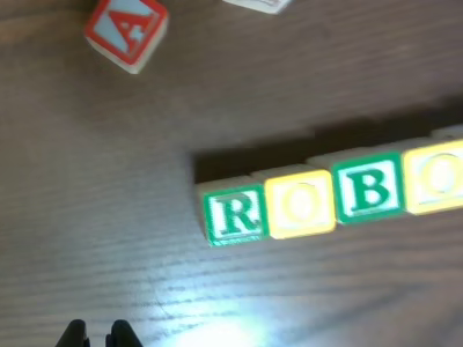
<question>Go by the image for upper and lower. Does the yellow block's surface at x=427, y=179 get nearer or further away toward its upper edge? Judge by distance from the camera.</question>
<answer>Nearer.</answer>
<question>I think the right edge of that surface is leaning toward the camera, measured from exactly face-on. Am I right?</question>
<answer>No.</answer>
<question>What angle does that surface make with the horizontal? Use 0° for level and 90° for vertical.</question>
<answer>2 degrees.</answer>
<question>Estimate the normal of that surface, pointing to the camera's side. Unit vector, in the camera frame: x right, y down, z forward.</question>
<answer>x=0.19, y=0.14, z=-0.97</answer>
